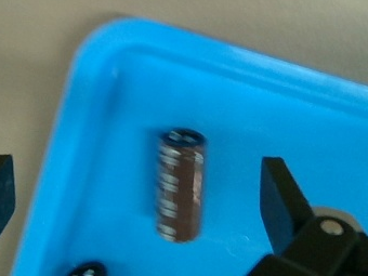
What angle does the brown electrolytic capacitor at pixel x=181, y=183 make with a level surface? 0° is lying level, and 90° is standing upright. 2 degrees
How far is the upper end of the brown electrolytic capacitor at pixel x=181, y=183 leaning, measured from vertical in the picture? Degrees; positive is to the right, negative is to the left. 2
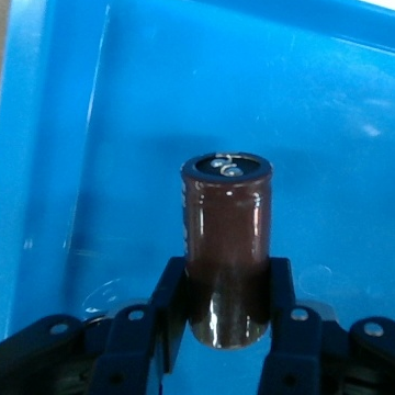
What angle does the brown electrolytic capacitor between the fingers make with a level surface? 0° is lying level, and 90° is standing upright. 1 degree
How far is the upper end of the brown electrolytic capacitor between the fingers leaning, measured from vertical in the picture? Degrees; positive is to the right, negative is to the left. -1
